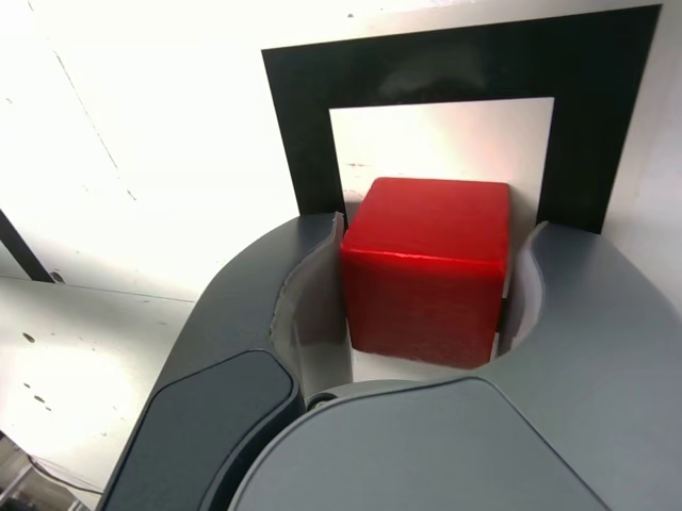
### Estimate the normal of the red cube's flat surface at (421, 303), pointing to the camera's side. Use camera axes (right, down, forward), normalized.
x=-0.30, y=0.56, z=-0.77

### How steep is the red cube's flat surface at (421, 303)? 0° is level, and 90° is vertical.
3°

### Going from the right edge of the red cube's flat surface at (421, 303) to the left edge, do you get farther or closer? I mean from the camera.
farther

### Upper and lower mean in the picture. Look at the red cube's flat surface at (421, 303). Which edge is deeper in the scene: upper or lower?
the lower edge

